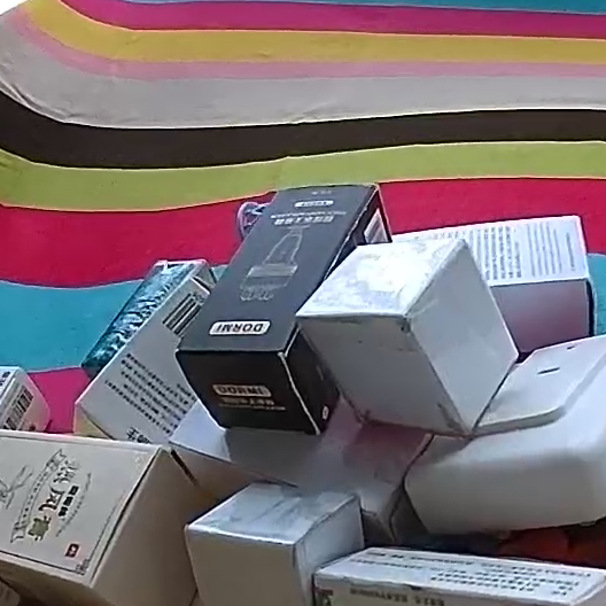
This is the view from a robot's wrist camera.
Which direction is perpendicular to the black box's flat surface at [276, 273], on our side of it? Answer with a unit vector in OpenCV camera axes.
(-0.31, -0.72, -0.62)
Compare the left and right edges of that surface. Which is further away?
Left
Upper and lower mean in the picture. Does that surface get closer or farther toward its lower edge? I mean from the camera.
Closer
